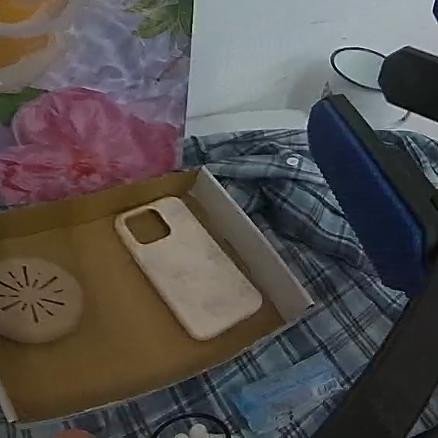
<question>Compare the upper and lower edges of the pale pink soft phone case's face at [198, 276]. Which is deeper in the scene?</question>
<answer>upper</answer>
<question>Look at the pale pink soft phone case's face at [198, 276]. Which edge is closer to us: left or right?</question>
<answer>left</answer>
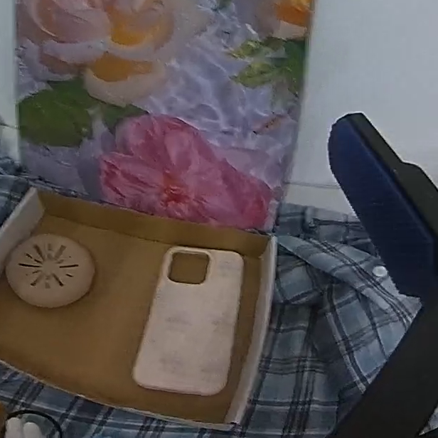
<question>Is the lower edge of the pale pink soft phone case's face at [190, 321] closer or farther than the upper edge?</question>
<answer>closer</answer>
